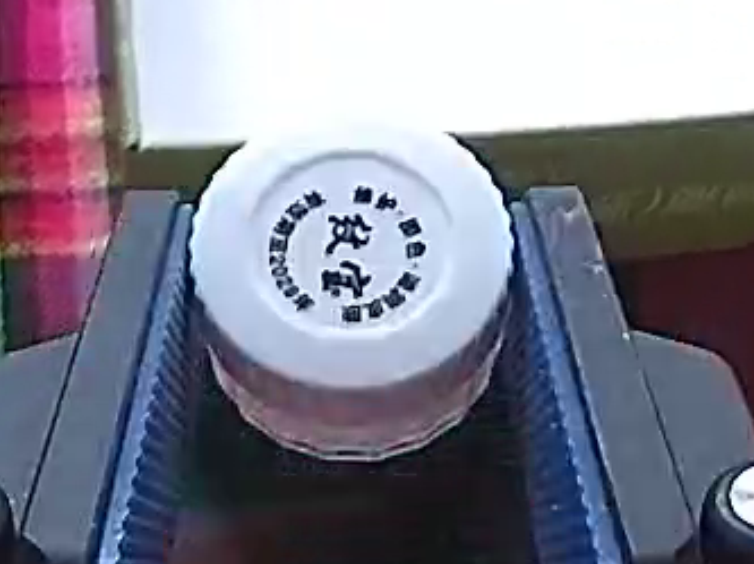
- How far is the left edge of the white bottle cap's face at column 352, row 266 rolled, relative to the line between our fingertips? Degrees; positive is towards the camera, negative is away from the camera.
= -1
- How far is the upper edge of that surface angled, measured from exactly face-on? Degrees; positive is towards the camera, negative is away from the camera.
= -20
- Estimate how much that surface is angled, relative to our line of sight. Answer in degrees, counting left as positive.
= 0
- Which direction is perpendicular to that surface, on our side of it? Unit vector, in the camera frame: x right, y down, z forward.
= x=0.02, y=-0.33, z=-0.95
